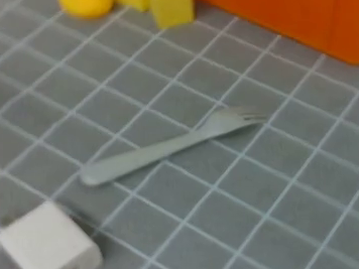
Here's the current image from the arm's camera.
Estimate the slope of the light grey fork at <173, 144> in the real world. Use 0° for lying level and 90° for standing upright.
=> 0°
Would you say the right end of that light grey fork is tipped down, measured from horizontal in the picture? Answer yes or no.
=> No
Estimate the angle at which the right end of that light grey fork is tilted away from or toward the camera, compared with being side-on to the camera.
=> Away from the camera by 13°
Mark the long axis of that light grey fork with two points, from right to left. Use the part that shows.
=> <262, 106> and <82, 183>
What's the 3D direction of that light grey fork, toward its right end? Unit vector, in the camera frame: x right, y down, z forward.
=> (0.89, -0.39, 0.24)
